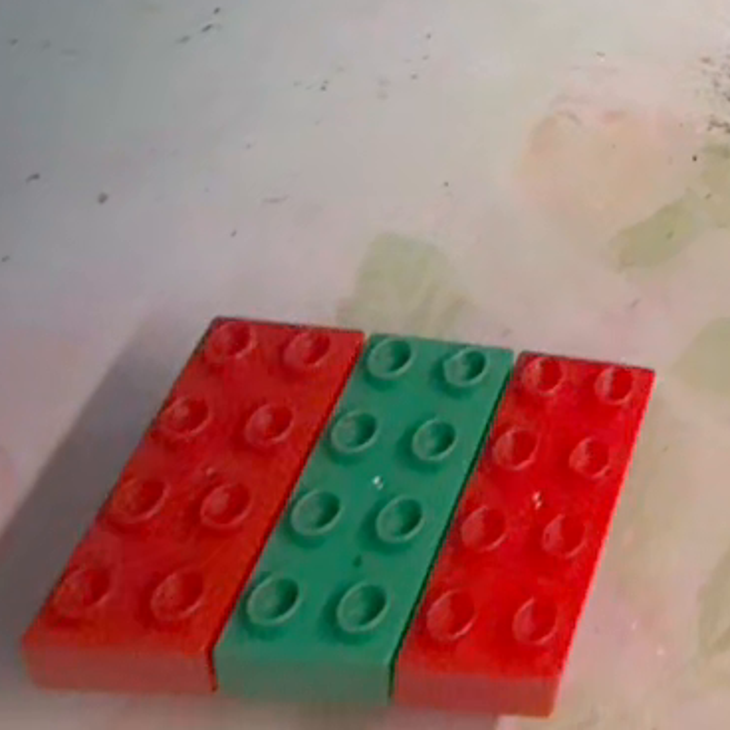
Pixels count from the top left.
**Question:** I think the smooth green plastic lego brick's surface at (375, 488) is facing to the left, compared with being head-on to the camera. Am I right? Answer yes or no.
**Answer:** yes

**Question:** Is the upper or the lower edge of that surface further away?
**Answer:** upper

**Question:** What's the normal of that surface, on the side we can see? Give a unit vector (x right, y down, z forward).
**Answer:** x=-0.16, y=-0.52, z=-0.84

